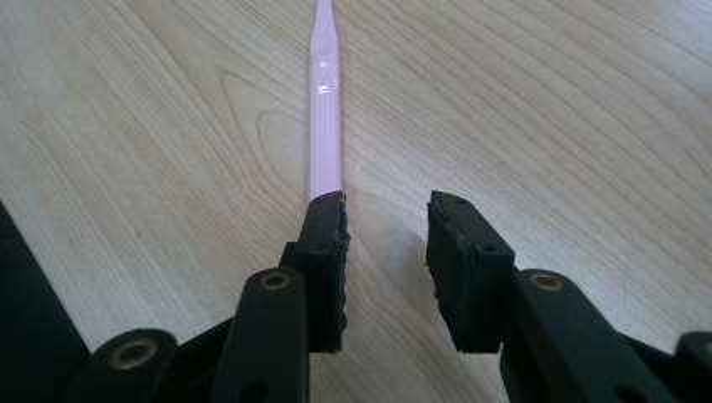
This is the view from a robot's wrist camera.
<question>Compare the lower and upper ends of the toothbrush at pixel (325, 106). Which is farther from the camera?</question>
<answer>Upper</answer>
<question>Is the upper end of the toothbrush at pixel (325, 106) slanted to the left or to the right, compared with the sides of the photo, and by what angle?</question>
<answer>2° left</answer>
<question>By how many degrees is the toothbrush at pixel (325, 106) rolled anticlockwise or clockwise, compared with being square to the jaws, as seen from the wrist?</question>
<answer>4° anticlockwise</answer>
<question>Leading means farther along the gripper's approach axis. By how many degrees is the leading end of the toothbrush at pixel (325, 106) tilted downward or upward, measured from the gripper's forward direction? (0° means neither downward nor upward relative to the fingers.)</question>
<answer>56° up</answer>
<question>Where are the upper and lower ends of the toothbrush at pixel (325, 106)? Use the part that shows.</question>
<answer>(322, 0) and (327, 200)</answer>
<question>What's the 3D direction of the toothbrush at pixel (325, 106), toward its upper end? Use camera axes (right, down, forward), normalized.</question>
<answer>(-0.05, -0.96, 0.28)</answer>
